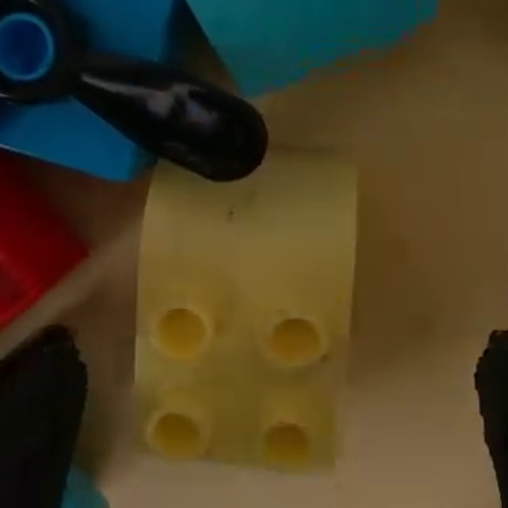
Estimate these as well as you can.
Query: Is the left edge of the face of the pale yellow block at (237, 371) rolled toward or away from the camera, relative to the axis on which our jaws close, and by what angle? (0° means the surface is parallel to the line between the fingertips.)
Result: 4 degrees away
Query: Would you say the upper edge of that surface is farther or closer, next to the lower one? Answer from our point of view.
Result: Closer
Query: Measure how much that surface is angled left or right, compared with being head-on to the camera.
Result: 8 degrees left
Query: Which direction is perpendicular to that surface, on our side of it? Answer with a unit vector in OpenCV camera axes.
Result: [-0.10, 0.26, -0.96]
